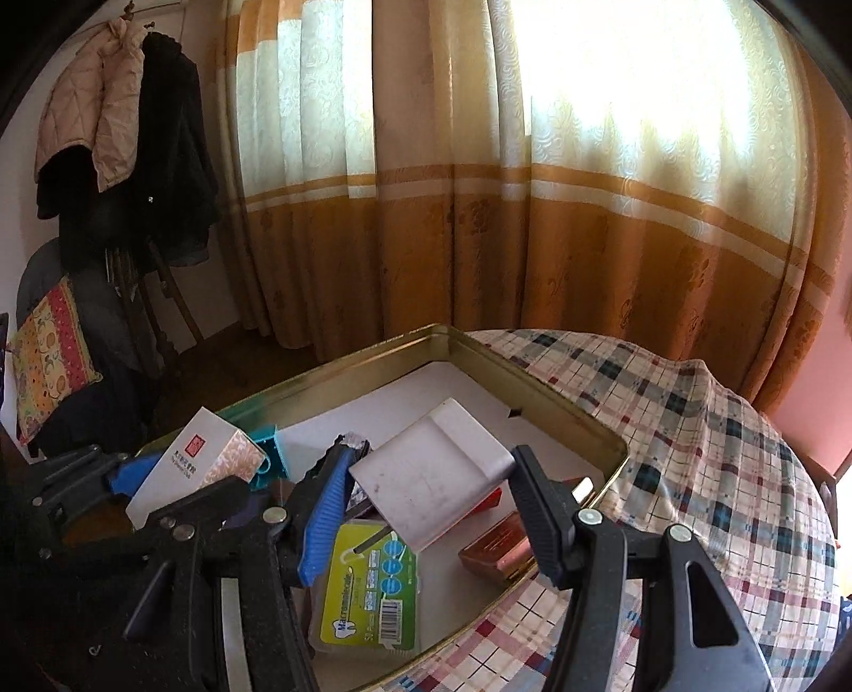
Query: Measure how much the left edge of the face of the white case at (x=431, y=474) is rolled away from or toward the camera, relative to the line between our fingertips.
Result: away by 3 deg
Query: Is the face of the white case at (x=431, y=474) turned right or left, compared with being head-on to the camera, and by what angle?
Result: left by 3 deg
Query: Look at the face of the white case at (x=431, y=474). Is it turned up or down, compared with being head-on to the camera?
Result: up
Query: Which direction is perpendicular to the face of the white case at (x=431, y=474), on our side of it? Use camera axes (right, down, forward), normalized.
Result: [-0.06, -0.59, -0.80]
